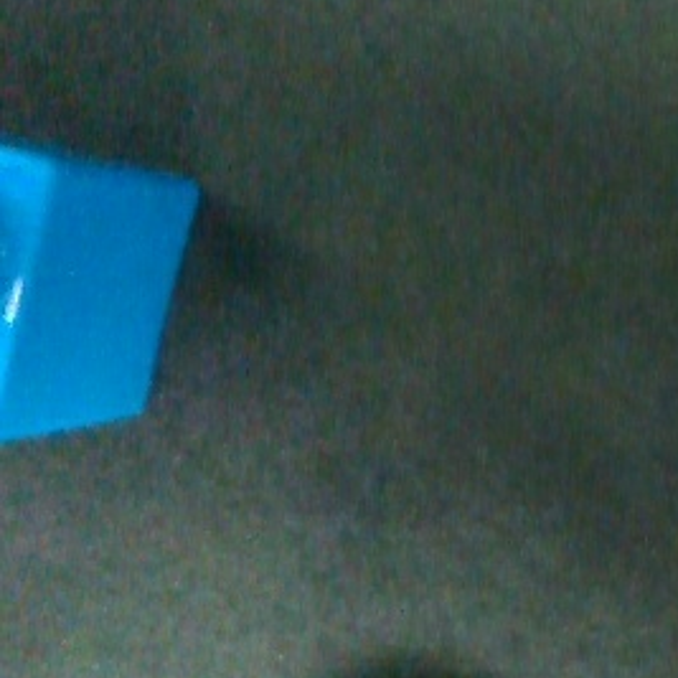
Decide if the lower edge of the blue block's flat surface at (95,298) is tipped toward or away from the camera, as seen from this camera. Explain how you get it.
Normal (right, down, forward): [0.92, 0.23, -0.30]
Result: Away from the camera
